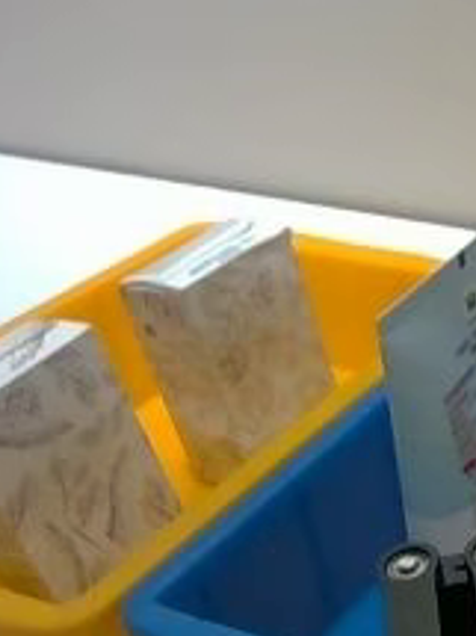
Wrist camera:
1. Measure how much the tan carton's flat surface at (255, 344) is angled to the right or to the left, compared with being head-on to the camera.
46 degrees to the right
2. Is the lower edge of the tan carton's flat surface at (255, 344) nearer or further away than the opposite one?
Further away
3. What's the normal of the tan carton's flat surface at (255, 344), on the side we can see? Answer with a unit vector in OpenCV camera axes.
[0.69, 0.16, -0.70]
